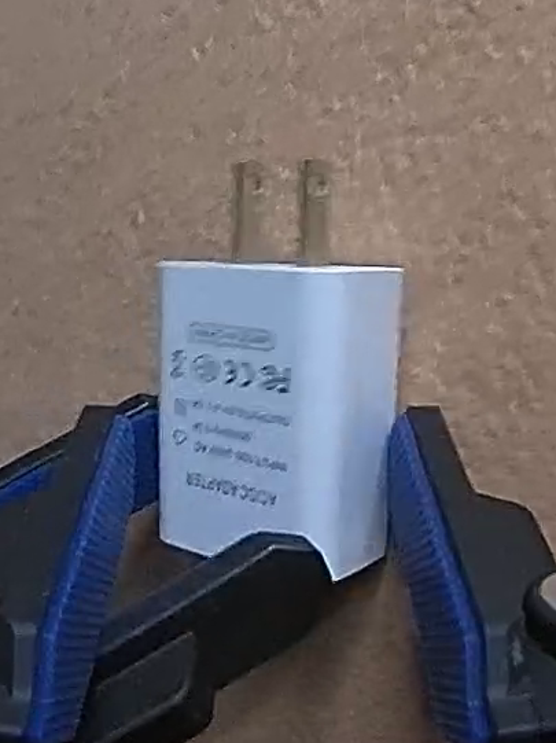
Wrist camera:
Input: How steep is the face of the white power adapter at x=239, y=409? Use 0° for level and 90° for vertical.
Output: 4 degrees
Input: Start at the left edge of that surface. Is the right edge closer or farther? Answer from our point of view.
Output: closer
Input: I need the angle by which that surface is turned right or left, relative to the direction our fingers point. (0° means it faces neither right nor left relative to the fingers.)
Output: left by 39 degrees
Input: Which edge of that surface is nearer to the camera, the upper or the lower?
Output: upper
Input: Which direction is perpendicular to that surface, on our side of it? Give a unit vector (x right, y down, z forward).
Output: [-0.58, 0.10, -0.81]
